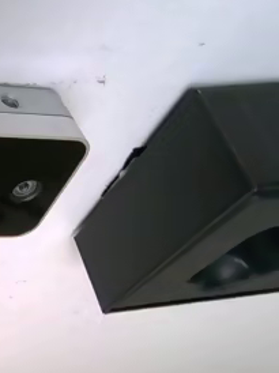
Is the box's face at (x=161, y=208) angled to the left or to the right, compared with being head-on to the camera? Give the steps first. Normal (right, down, forward): (-0.81, 0.08, -0.58)
Result: left
